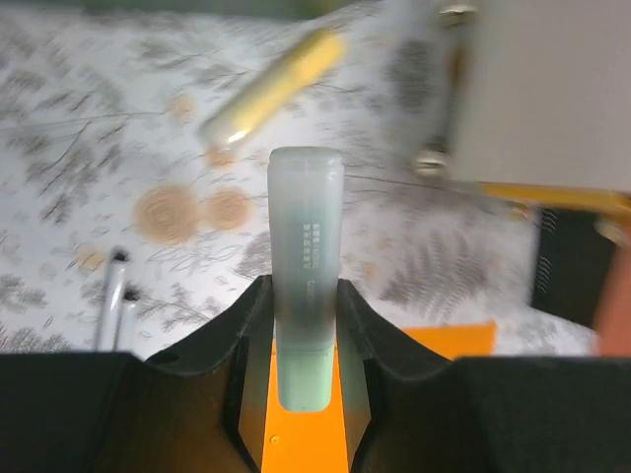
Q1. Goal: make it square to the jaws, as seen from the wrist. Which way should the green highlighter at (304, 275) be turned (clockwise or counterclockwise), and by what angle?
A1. 0 degrees

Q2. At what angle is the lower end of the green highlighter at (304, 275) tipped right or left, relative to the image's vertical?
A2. 0 degrees

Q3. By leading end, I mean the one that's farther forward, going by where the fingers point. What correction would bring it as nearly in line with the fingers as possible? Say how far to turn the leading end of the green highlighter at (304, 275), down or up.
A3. Turn it 65 degrees down

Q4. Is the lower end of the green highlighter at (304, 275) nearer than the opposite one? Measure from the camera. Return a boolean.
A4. False

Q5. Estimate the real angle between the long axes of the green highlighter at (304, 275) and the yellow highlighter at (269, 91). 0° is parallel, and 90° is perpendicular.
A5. 55 degrees

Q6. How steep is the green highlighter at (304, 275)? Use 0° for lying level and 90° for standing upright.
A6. 10 degrees

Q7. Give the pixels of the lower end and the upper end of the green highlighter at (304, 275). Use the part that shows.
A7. (305, 411) and (303, 147)

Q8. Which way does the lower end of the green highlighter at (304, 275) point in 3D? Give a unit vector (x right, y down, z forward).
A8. x=-0.01, y=0.90, z=0.43

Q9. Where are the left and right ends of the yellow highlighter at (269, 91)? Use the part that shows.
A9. (205, 146) and (338, 33)

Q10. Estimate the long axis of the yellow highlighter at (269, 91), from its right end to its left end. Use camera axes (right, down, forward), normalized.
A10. x=-0.74, y=0.67, z=-0.10

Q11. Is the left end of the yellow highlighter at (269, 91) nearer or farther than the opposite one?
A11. Nearer

